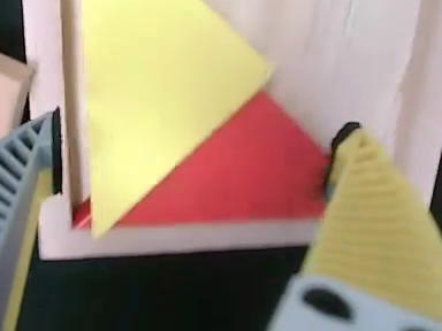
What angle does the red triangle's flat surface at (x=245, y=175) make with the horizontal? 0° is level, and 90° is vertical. 1°.
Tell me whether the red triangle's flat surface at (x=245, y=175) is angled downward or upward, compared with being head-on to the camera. Down.
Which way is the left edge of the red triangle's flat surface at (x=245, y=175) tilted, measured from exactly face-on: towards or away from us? Towards.
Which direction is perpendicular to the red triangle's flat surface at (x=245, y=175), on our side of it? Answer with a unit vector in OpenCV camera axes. x=0.26, y=0.49, z=-0.83
